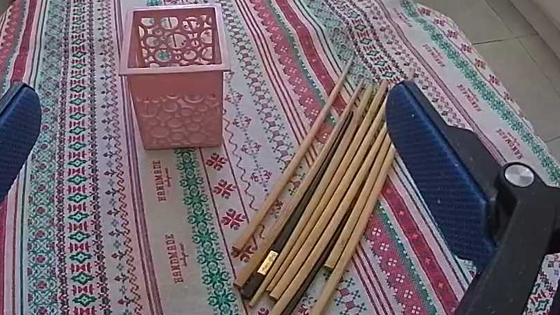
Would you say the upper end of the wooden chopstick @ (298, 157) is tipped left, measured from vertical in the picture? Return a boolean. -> false
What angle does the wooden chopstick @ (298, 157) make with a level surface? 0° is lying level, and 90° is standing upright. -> 1 degree
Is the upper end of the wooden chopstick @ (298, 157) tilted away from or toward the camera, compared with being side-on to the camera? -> away
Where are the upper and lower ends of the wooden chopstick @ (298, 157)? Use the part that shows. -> (353, 58) and (236, 251)
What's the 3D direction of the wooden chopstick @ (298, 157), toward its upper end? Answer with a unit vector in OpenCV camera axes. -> x=0.45, y=-0.73, z=0.52
